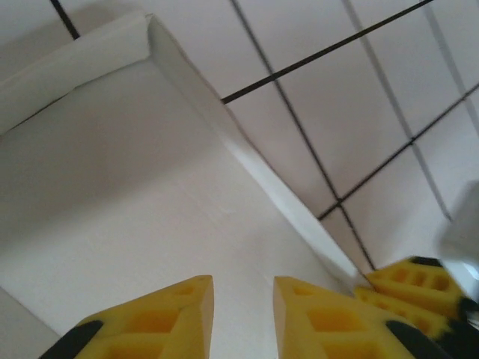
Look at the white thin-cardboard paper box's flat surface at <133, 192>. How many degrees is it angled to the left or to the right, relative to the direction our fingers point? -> to the right by 28 degrees
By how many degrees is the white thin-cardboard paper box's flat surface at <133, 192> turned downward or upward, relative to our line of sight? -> upward by 3 degrees
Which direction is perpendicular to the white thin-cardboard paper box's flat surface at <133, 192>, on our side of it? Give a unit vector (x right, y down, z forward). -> [0.41, -0.10, -0.90]
